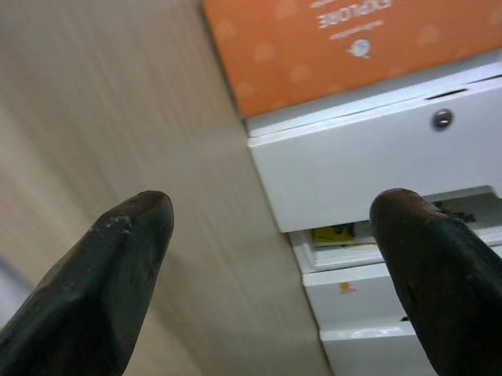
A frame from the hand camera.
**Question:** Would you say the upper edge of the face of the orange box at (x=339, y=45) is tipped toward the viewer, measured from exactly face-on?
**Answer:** yes

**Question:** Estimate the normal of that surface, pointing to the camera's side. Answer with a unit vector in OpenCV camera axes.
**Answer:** x=-0.11, y=0.57, z=-0.81

